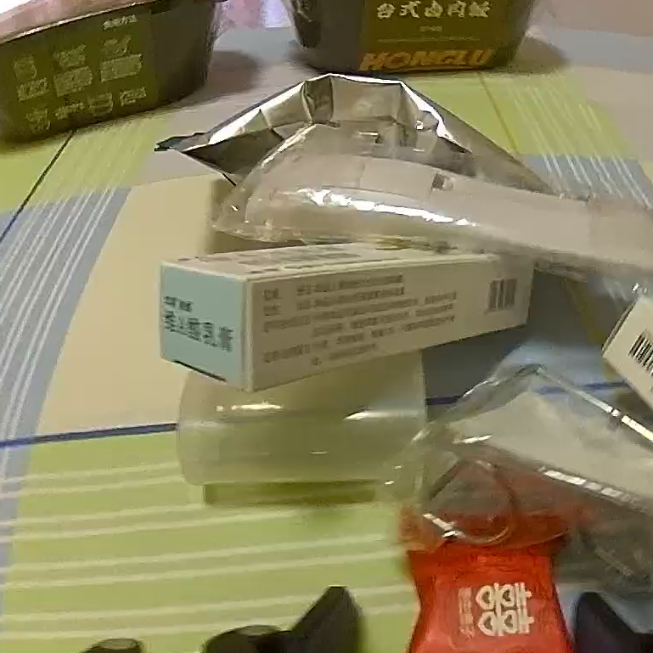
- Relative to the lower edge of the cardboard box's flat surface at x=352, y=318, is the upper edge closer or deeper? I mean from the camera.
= closer
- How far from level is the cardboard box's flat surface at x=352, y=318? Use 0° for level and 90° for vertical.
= 74°
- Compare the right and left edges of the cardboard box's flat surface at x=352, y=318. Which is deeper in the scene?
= right
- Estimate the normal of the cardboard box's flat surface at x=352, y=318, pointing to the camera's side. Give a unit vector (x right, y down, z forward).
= [0.69, 0.21, -0.70]
